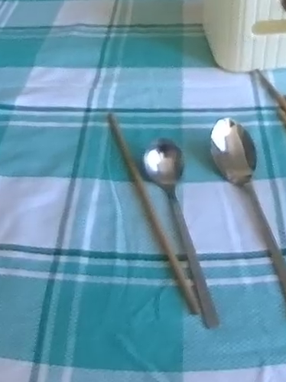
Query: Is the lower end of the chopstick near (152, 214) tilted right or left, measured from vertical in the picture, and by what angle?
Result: 24° right
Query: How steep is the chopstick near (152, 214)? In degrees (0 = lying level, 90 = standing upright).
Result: 0°
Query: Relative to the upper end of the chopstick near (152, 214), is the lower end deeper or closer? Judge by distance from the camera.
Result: Closer
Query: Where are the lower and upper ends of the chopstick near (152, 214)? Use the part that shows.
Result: (197, 314) and (108, 112)
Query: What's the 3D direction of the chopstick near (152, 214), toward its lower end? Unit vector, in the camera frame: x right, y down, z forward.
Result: x=0.31, y=0.73, z=-0.61
